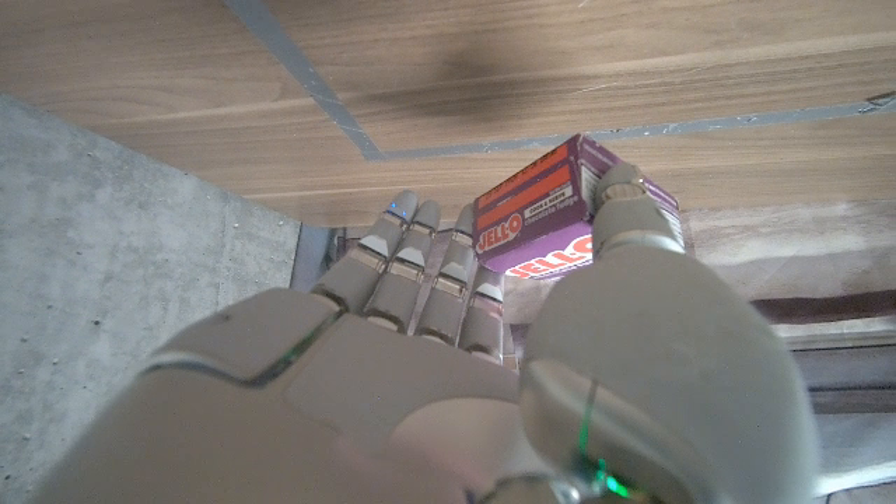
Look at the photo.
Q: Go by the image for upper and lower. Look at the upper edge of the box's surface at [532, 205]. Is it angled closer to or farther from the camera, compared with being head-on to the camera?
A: Farther from the camera
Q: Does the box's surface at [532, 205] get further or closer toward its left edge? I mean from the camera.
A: Further
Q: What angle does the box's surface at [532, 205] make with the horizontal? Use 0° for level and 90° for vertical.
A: 81 degrees
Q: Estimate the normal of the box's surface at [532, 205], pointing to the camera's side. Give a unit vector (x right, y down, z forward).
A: (-0.81, -0.25, -0.54)
